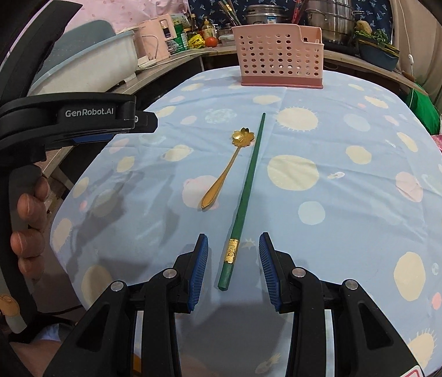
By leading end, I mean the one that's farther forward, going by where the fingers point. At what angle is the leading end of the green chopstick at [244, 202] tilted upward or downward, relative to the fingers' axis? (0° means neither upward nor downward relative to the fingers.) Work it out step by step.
Ends: upper [264, 113]; lower [221, 290]
Axis, lower to upper (right, down, forward): [0.27, -0.76, 0.59]
Fingers: [0.06, -0.22, 0.97]
Result: up by 39°

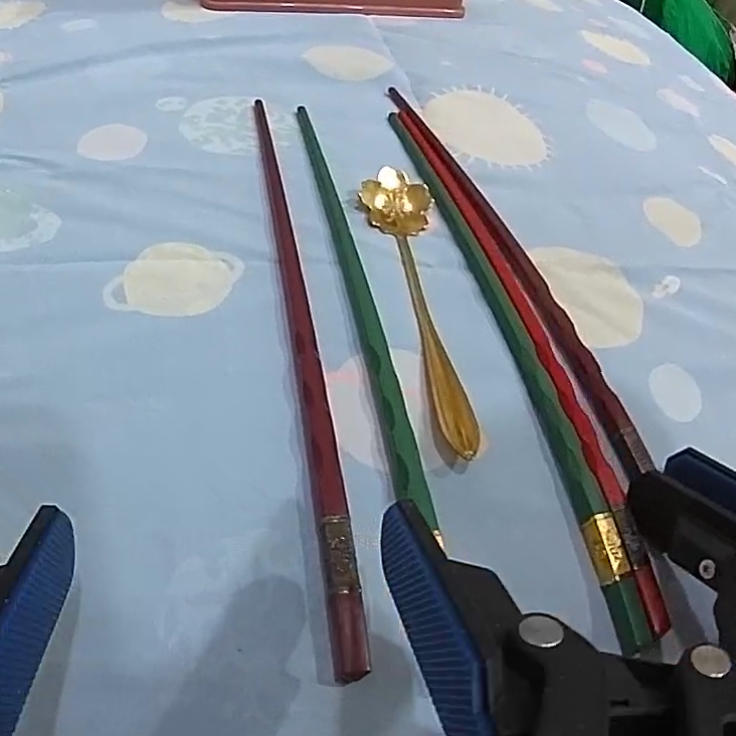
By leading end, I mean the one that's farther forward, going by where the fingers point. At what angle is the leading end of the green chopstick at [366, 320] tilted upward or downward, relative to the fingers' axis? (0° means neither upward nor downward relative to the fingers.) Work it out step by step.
Ends: upper [298, 107]; lower [421, 536]
Axis, lower to upper (right, down, forward): [-0.21, -0.80, 0.56]
Fingers: [-0.23, -0.29, 0.93]
Result: up by 36°

